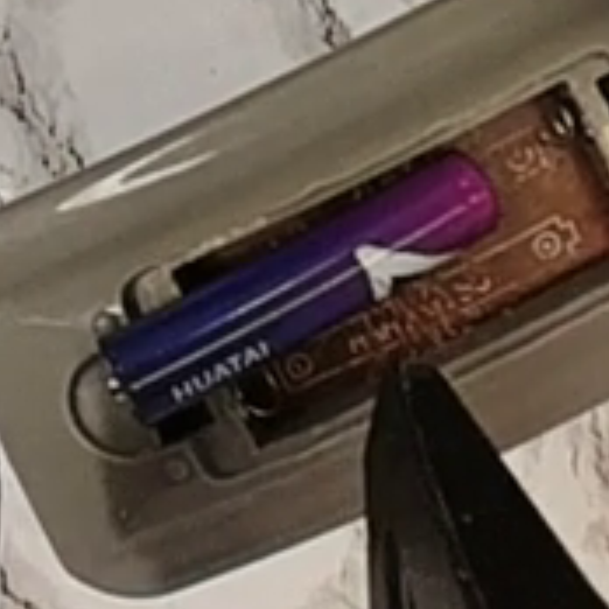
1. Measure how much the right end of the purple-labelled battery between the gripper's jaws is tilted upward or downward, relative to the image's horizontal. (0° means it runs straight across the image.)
Up by 29°.
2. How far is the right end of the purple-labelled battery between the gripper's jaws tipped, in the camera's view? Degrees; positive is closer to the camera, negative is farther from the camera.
-4
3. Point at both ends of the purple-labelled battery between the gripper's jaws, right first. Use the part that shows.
(488, 178) and (114, 389)
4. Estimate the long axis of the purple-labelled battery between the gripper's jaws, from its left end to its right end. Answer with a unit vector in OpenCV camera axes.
(0.87, -0.49, 0.07)
